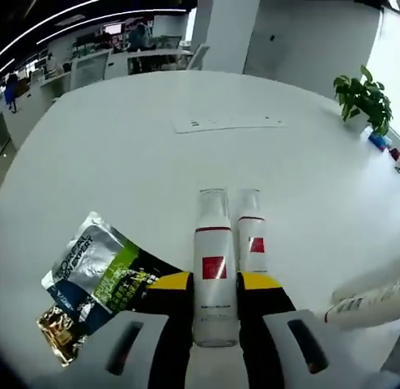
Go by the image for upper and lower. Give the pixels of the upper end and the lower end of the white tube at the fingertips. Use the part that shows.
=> (213, 189) and (217, 346)
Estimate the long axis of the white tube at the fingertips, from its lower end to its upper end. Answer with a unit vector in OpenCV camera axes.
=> [0.03, -0.78, 0.62]
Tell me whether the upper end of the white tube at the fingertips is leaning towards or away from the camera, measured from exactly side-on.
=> away
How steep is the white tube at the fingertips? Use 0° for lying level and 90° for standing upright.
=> 0°
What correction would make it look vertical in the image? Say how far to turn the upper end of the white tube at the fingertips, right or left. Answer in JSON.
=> {"turn": "right", "degrees": 1}
